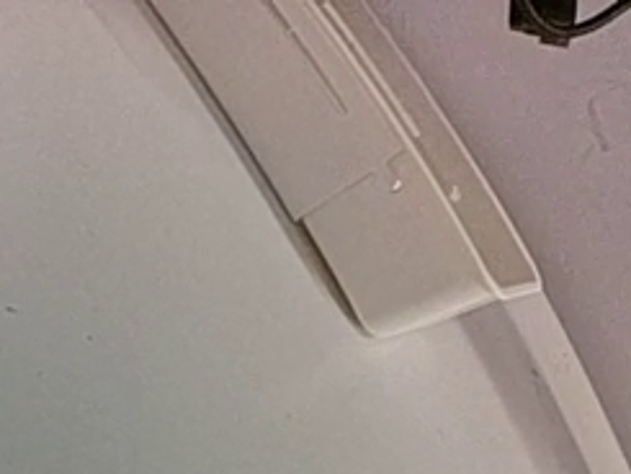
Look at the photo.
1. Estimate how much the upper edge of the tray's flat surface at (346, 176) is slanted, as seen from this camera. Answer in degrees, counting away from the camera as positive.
-2
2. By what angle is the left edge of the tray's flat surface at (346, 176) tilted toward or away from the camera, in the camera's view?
Away by 26°
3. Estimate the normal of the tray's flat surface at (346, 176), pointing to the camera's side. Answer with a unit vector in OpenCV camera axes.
x=-0.47, y=0.09, z=-0.88
